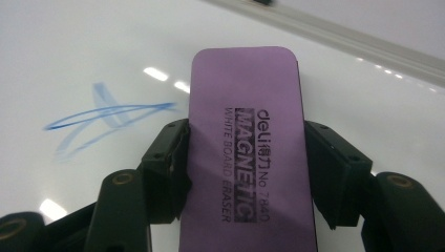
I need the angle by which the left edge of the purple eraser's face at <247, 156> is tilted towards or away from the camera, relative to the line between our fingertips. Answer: Away from the camera by 4°
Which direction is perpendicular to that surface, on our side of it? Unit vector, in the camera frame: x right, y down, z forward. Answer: x=-0.07, y=-0.24, z=-0.97
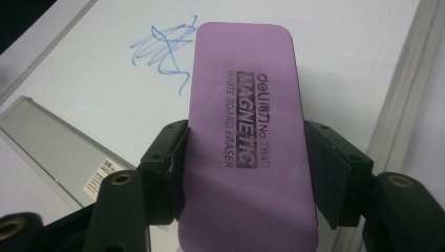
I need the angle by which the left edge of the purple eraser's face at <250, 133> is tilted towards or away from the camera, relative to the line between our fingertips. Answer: Away from the camera by 2°
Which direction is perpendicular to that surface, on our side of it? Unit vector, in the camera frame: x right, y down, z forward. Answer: x=-0.03, y=-0.39, z=-0.92
